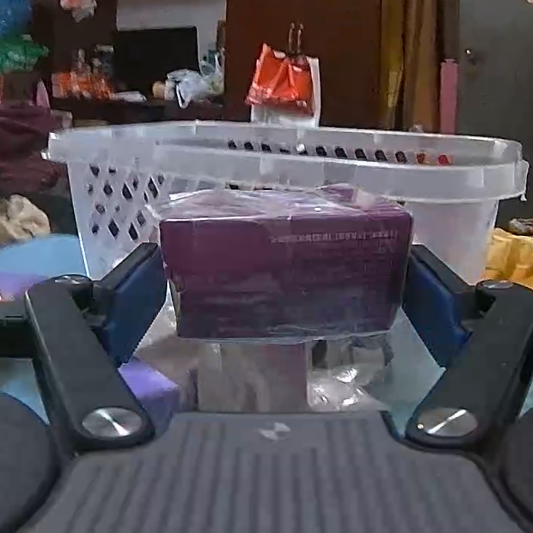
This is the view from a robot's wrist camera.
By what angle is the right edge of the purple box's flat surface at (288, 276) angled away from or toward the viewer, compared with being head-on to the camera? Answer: away from the viewer by 4 deg
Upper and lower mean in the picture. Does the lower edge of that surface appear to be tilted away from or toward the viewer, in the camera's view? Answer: away from the viewer
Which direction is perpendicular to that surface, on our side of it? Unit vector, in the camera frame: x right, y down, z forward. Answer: x=0.02, y=0.37, z=-0.93
